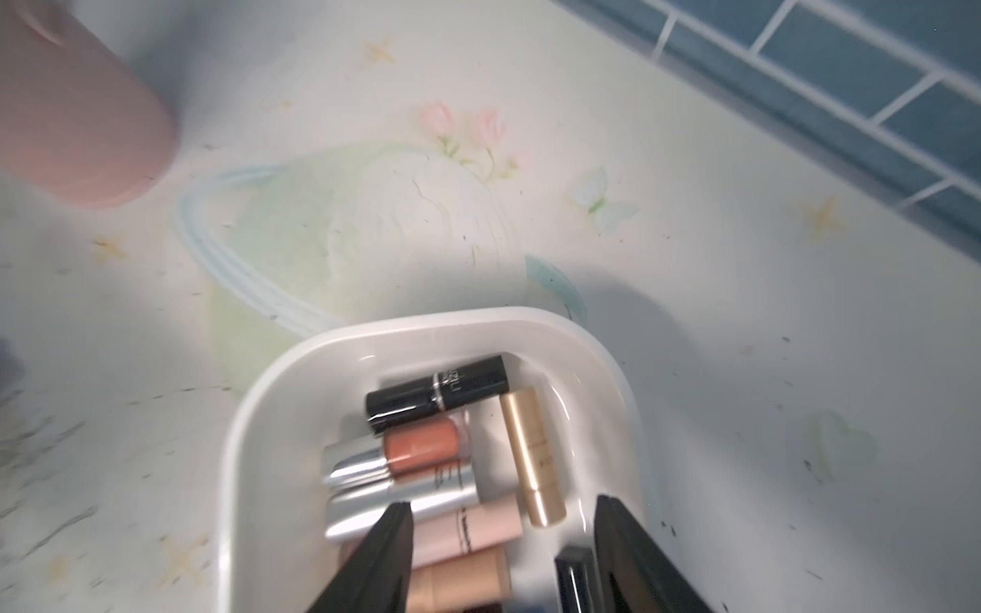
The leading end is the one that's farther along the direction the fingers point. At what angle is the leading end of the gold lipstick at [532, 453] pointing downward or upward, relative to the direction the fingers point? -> upward by 56°
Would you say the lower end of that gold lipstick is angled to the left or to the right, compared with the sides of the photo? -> to the right
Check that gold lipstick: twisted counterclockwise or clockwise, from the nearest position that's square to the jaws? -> counterclockwise
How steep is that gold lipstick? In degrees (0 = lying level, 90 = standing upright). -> 5°
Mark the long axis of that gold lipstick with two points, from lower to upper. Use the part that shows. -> [552, 526] and [516, 389]
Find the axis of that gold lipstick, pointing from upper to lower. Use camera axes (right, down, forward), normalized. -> [0.27, 0.95, -0.17]
